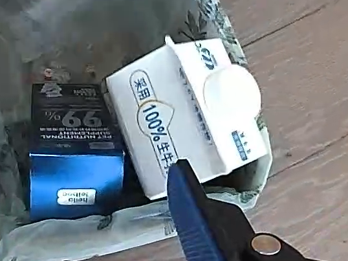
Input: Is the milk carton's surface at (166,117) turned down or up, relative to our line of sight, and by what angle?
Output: 4 deg down.
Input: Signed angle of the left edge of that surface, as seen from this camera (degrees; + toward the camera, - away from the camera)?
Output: -23
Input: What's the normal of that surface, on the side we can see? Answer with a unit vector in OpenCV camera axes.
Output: x=-0.38, y=0.09, z=-0.92
